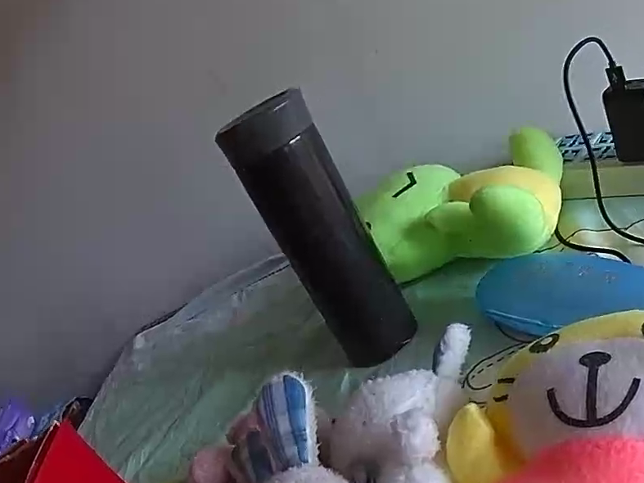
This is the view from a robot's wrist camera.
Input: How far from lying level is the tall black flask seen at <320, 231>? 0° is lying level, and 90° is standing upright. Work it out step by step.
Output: Ends: upper <251, 109>; lower <394, 355>
Axis, lower to upper (right, down, forward): (-0.50, -0.80, -0.33)
Up: (-0.47, -0.81, -0.35)
Result: 88°
